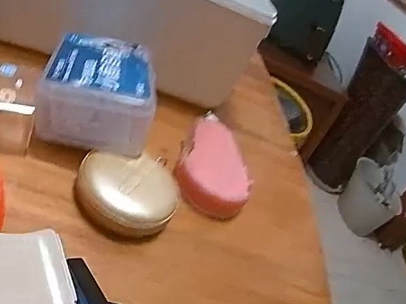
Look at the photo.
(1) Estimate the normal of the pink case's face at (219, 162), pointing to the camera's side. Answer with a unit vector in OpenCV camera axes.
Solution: [0.42, -0.69, -0.59]
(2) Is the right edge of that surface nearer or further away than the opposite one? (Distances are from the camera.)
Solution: further away
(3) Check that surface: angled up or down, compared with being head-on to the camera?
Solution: up
